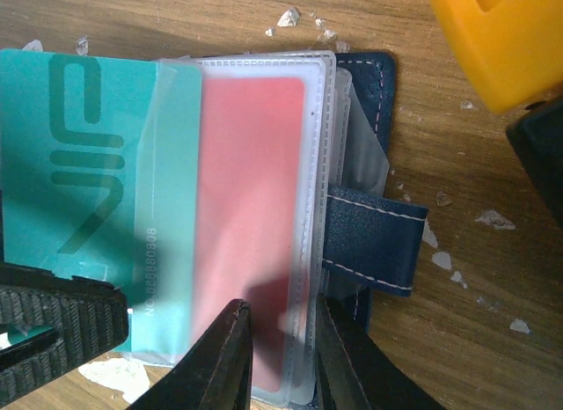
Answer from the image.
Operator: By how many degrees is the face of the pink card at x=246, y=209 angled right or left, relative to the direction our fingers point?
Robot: 21 degrees left.
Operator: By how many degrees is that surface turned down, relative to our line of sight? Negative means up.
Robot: 8
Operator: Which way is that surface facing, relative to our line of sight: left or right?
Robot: Left.
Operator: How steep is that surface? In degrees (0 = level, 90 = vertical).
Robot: 4 degrees.
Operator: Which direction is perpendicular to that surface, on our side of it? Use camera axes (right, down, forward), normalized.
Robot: x=-0.34, y=0.11, z=-0.93
